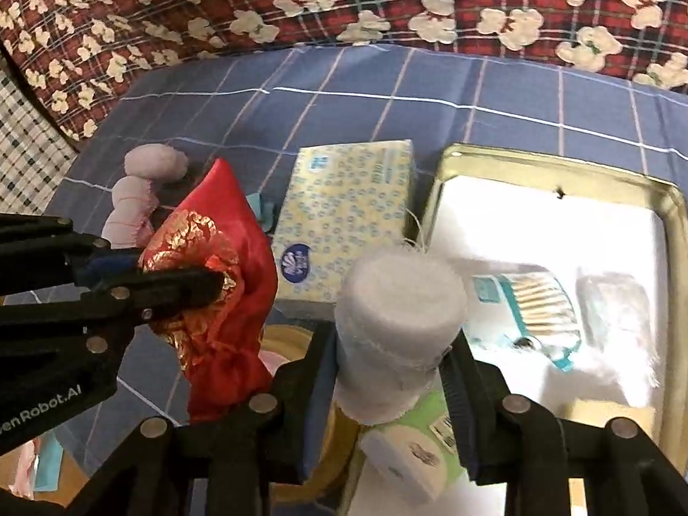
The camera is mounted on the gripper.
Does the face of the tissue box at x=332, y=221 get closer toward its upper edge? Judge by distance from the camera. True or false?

false

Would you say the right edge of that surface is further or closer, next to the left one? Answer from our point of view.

closer

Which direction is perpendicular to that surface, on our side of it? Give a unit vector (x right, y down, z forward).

x=-0.29, y=-0.42, z=-0.86

